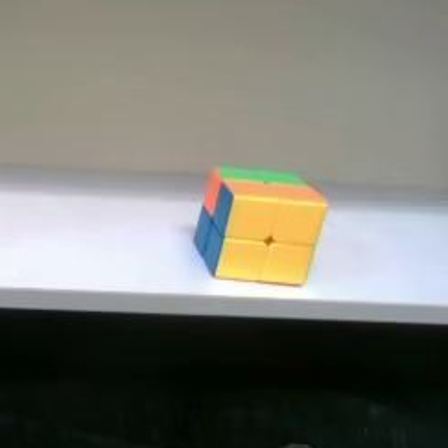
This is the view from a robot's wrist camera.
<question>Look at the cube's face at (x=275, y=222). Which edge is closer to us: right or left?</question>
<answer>the left edge</answer>
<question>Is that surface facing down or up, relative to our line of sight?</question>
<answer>down</answer>
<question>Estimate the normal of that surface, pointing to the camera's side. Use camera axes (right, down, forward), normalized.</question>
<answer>[0.21, 0.35, -0.91]</answer>
